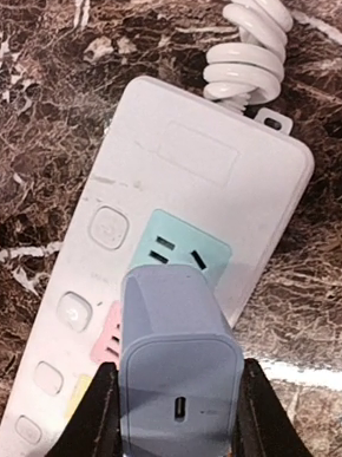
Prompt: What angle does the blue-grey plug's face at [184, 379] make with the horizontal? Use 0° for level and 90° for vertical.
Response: 26°.

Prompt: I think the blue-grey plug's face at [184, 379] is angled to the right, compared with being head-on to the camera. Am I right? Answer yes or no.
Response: Yes.

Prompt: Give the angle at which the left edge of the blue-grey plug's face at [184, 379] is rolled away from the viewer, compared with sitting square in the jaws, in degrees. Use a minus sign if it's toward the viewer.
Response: -8

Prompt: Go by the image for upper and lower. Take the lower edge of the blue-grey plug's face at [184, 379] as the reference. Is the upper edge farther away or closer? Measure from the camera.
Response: Closer.

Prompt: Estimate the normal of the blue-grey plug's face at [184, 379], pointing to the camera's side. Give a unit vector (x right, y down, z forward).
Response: (0.11, 0.19, -0.98)

